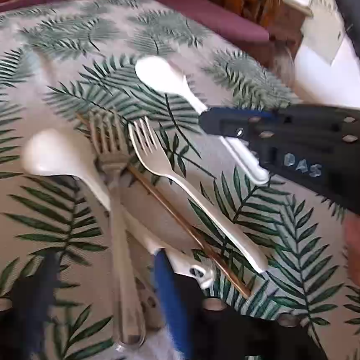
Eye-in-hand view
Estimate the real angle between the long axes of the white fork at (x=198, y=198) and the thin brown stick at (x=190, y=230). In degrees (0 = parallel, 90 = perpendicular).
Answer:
2 degrees
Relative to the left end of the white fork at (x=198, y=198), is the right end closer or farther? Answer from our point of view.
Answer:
closer
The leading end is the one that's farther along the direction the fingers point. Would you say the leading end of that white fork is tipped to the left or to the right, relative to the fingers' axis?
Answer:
left
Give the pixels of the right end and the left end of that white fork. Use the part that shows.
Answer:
(x=267, y=269) and (x=123, y=130)
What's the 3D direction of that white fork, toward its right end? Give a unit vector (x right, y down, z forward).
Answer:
x=0.70, y=0.64, z=-0.31
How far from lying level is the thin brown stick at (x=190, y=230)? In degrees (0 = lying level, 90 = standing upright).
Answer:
1 degree
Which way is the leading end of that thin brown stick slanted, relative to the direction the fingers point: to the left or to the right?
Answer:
left
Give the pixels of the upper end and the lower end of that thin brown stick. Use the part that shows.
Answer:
(x=128, y=164) and (x=249, y=297)
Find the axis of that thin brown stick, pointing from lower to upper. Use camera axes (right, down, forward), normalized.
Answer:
x=-0.69, y=-0.67, z=0.28
